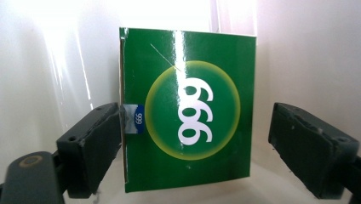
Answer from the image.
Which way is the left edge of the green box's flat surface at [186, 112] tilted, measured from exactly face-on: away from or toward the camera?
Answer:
toward
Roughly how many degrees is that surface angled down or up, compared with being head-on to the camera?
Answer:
7° down
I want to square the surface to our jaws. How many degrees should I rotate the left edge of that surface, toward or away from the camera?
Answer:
turn it 11° away from the camera
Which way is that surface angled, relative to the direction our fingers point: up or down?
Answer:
up
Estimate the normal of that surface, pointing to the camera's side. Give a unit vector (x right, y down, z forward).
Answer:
(0.21, 0.07, -0.98)
